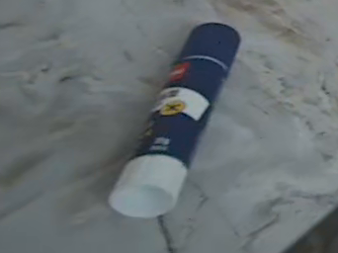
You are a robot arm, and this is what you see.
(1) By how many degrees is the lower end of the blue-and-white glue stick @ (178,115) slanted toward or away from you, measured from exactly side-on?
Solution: 38° toward
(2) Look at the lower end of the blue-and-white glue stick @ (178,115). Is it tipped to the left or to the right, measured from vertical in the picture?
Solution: Left
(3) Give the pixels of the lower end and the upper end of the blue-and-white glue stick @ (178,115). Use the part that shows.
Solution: (135,217) and (218,23)
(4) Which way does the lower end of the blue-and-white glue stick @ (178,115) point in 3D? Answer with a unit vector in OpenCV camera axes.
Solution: (-0.23, 0.77, -0.60)
